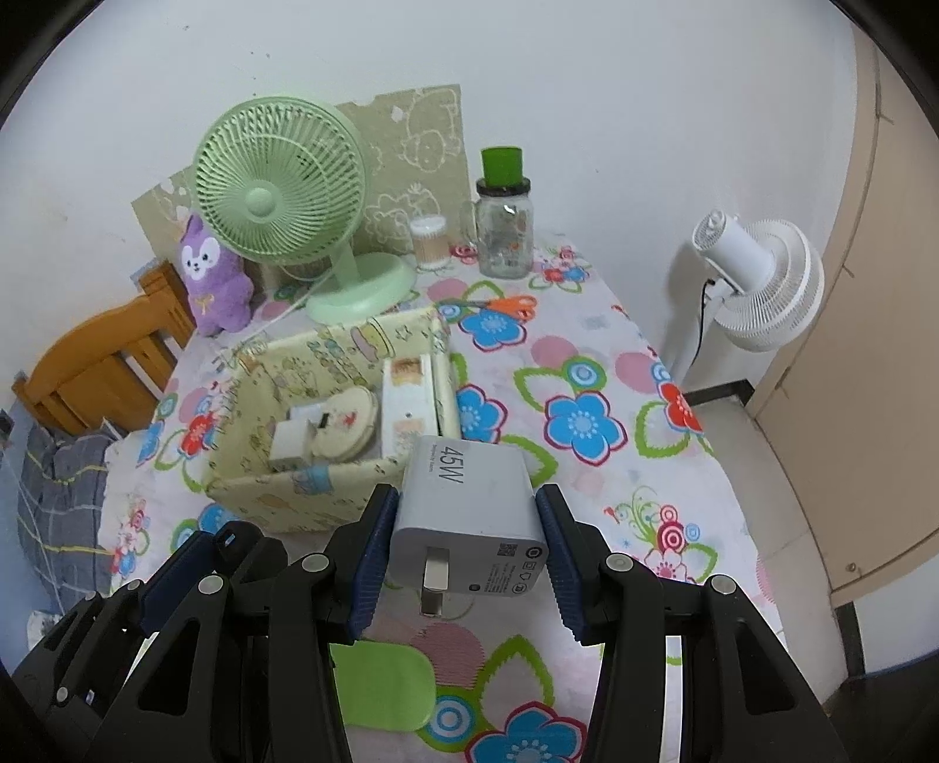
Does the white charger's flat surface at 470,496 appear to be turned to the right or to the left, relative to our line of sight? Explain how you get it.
Normal (right, down, forward): [0.15, -0.90, -0.40]
Result: To the right

